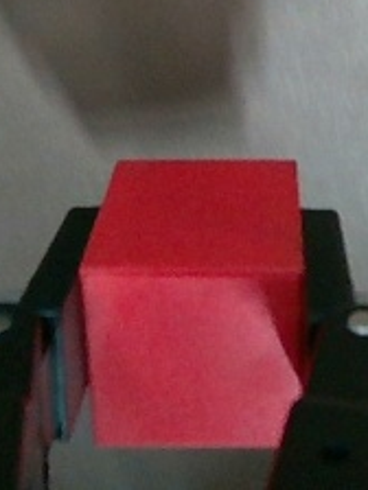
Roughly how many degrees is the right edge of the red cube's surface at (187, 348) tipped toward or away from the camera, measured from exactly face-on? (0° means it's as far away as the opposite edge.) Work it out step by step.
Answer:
Normal (right, down, forward): [-0.06, 0.50, -0.86]
Result: toward by 4 deg
